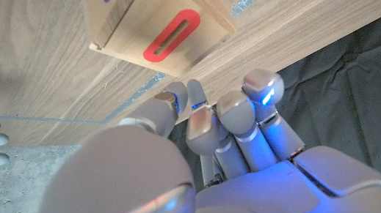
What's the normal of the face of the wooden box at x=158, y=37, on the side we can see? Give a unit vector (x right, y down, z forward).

x=0.20, y=0.90, z=-0.38

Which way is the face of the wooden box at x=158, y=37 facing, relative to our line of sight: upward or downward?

down

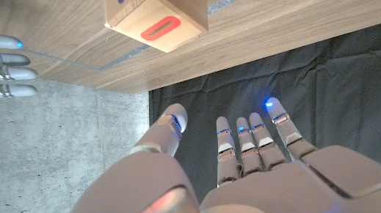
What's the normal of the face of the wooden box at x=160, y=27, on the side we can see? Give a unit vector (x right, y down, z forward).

x=0.07, y=0.98, z=-0.19

